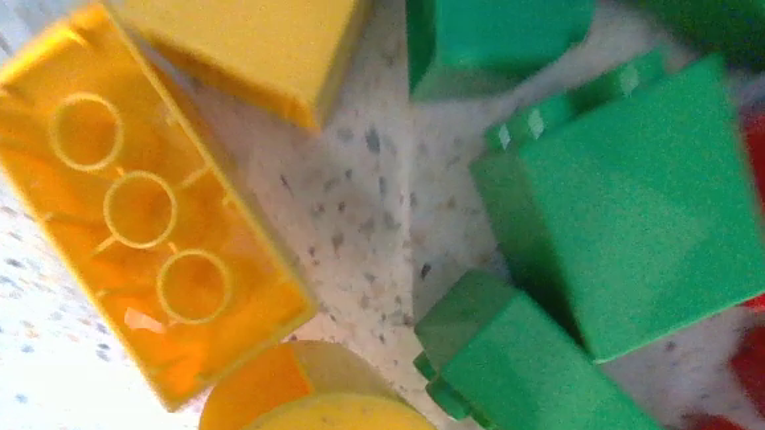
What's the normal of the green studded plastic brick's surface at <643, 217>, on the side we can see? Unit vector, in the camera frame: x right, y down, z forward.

x=0.08, y=0.01, z=-1.00

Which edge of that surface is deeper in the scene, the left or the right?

the right edge

